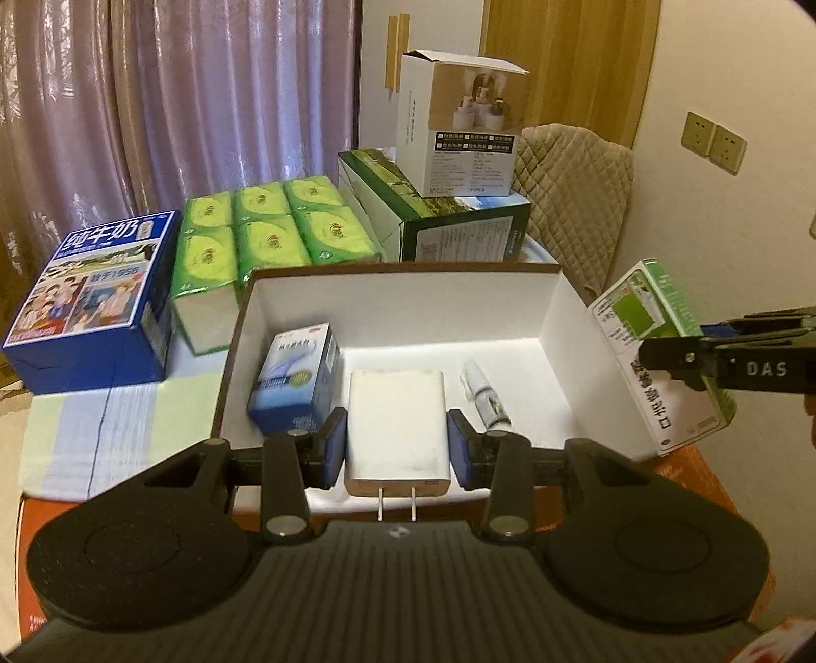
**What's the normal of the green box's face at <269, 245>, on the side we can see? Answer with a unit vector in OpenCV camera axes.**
x=0.08, y=-0.70, z=-0.71

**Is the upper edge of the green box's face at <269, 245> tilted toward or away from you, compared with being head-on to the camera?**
Away.

